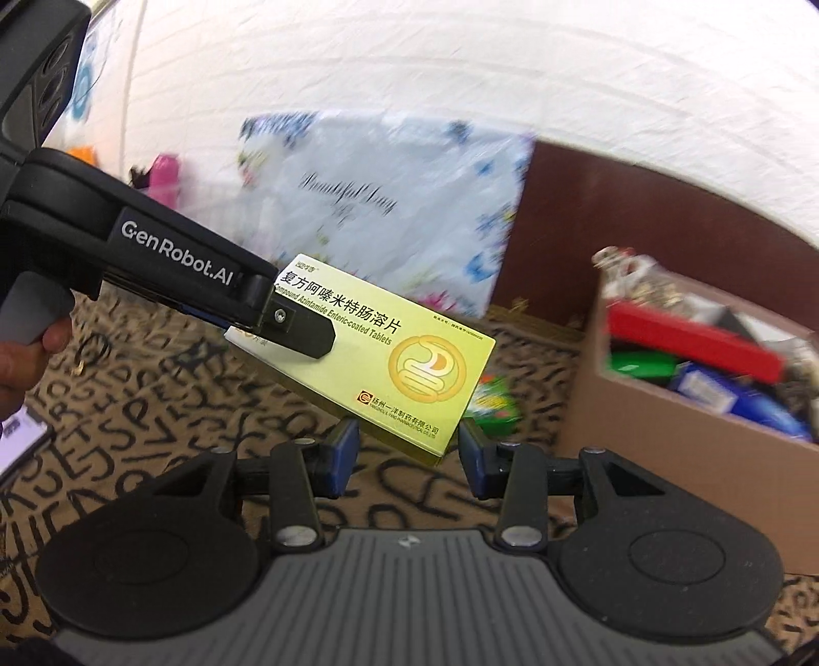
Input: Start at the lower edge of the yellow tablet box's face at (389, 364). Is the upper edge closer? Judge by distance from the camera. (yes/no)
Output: No
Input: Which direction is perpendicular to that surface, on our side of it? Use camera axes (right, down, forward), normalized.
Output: x=0.02, y=-0.50, z=-0.87
